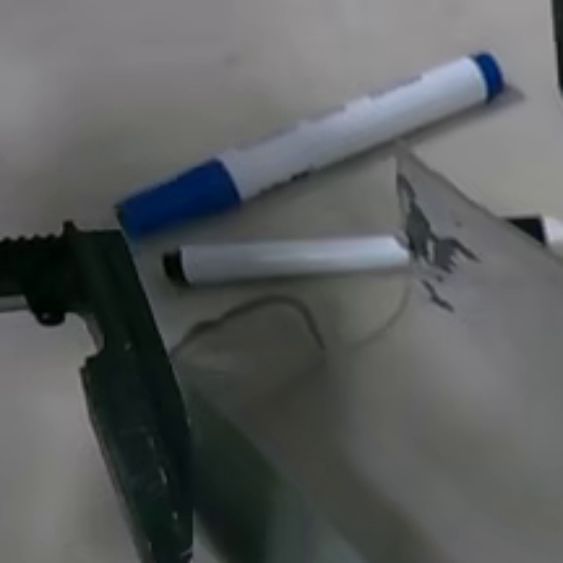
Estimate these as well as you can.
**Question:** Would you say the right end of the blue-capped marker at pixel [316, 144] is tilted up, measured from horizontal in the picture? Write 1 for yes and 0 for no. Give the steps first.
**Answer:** Ends: right [500, 68]; left [123, 225]
Result: 1

